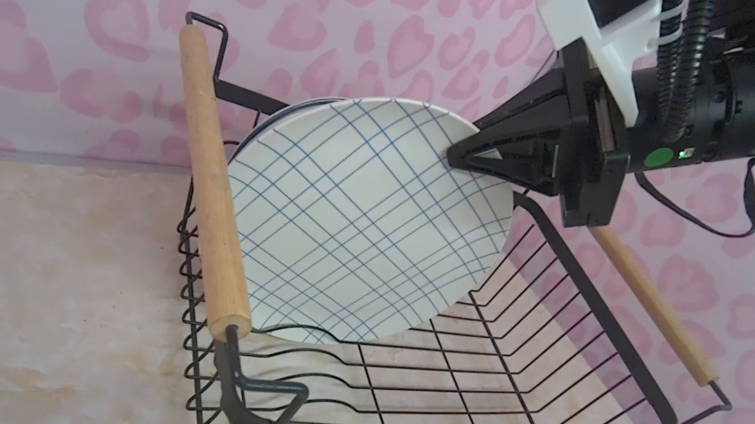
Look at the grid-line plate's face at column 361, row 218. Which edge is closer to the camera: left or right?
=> the left edge
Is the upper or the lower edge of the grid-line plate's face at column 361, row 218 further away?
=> the lower edge
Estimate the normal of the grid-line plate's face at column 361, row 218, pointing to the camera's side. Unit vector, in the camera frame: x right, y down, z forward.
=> [0.19, 0.65, -0.74]
